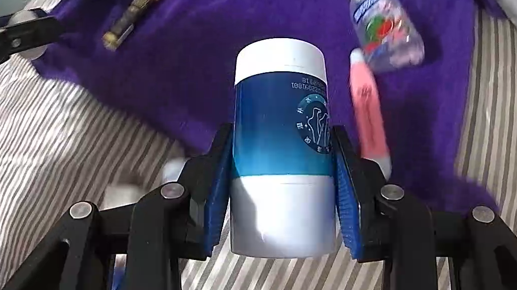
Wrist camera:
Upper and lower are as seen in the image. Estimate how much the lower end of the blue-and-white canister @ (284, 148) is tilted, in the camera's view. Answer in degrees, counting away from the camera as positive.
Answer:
-10
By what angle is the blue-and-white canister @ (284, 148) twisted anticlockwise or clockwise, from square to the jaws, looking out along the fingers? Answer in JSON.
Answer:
{"direction": "clockwise", "degrees": 1}
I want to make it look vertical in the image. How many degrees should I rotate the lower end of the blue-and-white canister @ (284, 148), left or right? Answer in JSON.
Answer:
{"turn": "right", "degrees": 1}
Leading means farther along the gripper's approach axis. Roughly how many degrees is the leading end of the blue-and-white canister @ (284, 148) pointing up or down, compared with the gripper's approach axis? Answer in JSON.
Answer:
{"direction": "up", "degrees": 49}
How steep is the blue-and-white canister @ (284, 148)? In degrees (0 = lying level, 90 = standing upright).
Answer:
7°
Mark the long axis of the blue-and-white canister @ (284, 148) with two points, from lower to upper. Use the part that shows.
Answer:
(281, 258) and (286, 38)
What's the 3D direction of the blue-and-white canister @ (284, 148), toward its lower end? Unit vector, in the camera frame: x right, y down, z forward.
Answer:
[-0.05, 0.98, -0.17]
